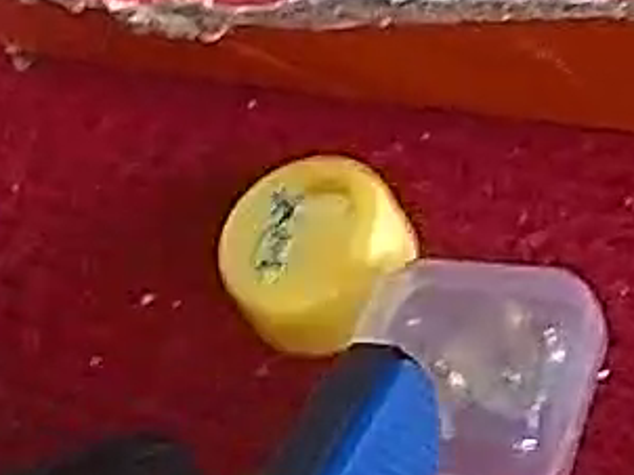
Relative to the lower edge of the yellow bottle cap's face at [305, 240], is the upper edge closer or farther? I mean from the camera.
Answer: Farther
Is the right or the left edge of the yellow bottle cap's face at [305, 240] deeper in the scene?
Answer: Left
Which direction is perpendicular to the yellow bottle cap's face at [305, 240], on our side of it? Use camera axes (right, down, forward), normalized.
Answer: x=-0.40, y=-0.52, z=-0.75
